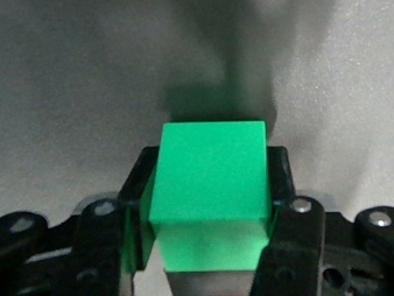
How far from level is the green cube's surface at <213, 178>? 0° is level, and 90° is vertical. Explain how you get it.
Normal (right, down, forward): [-0.10, -0.60, -0.80]
Up: [-0.02, 0.79, -0.61]
Result: 89 degrees
